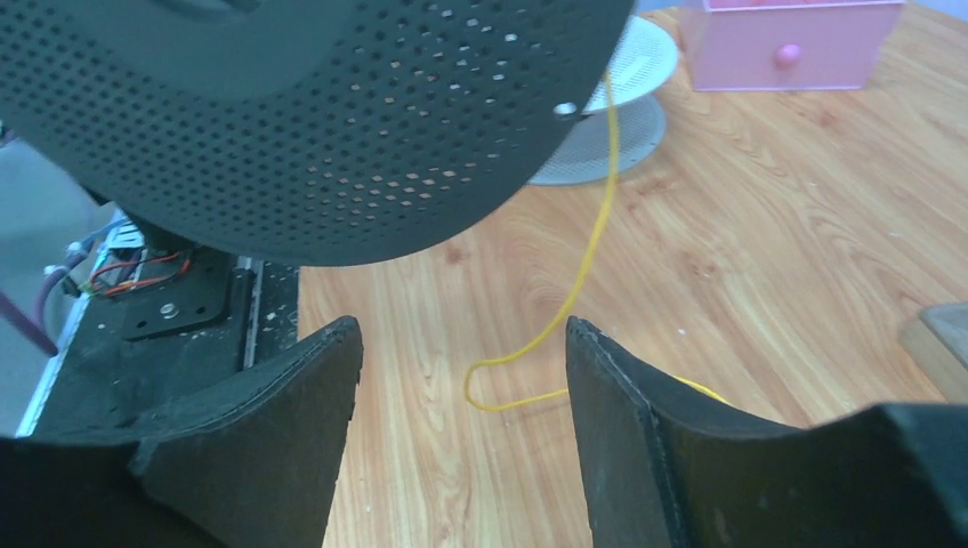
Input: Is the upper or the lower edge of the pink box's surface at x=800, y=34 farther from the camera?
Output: the lower edge
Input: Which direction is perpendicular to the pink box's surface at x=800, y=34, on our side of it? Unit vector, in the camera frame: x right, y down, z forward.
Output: (-0.15, 0.76, -0.63)
